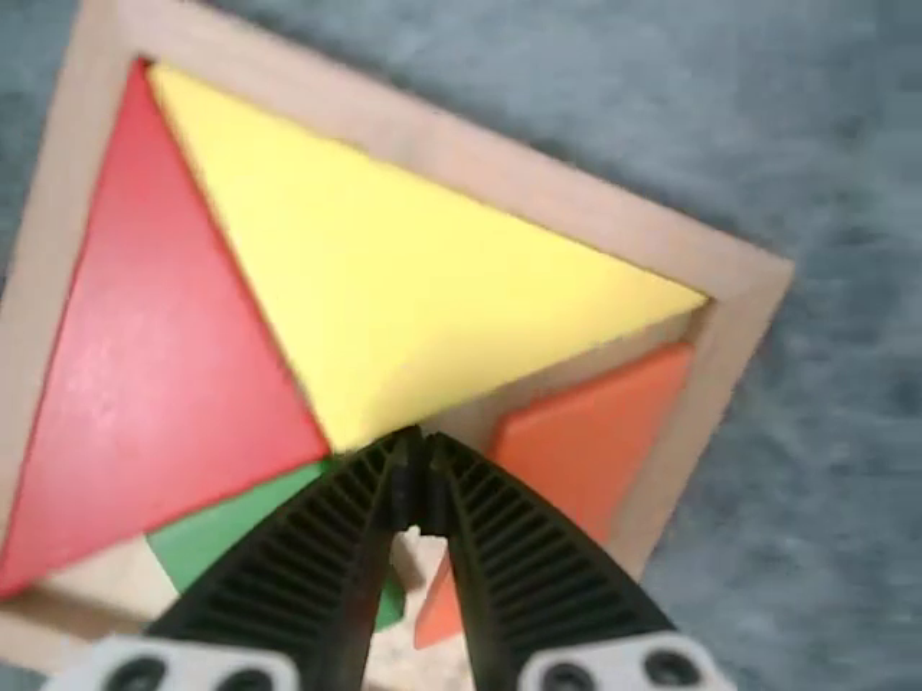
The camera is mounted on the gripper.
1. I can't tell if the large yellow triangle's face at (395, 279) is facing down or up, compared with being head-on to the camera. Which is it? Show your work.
Normal (right, down, forward): [-0.01, 0.24, -0.97]
Result: Down.
